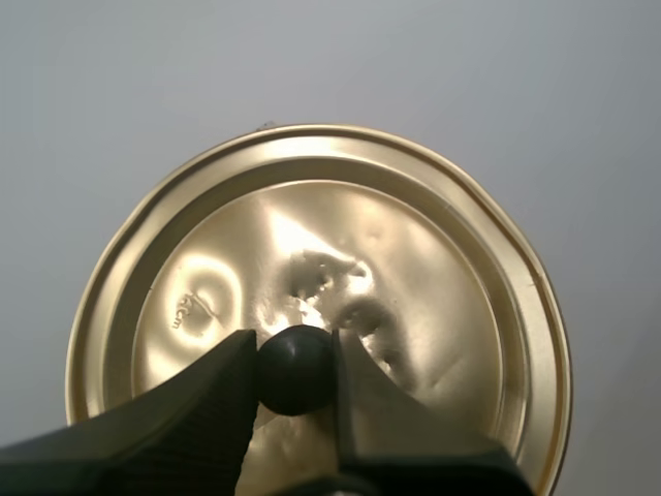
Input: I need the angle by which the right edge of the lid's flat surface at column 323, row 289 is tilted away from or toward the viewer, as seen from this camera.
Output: Toward by 7 deg
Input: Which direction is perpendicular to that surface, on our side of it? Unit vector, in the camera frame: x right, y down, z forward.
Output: [-0.11, -0.06, -0.99]
